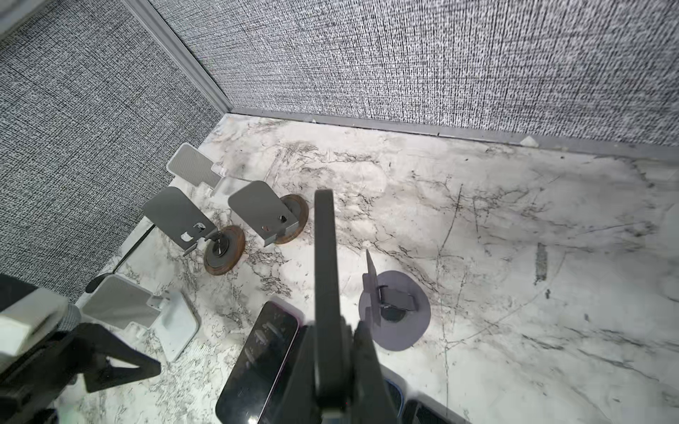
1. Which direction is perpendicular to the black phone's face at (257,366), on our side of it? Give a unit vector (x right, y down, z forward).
(-0.36, -0.45, -0.82)
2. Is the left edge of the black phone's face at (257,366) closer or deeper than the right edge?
Deeper.
